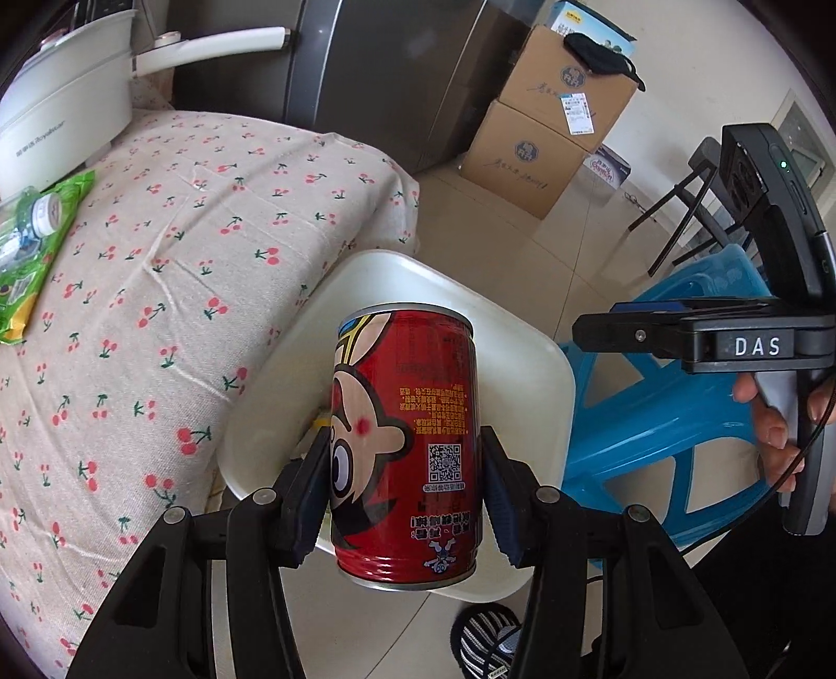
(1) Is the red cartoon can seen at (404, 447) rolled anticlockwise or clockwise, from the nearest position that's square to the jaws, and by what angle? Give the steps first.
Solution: Ends: upper (406, 303); lower (402, 589)
Axis, lower to upper (right, down, forward): x=0.00, y=-0.94, z=0.34
Fingers: x=-0.04, y=-0.22, z=0.97
Result: 1 degree clockwise.
